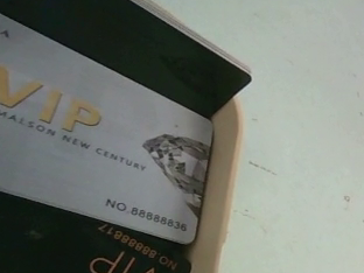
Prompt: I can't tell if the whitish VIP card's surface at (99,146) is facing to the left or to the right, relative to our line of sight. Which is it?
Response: right

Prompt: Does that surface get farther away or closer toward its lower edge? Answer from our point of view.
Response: closer

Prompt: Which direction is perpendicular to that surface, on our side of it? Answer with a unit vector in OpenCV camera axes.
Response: (0.52, -0.42, -0.74)

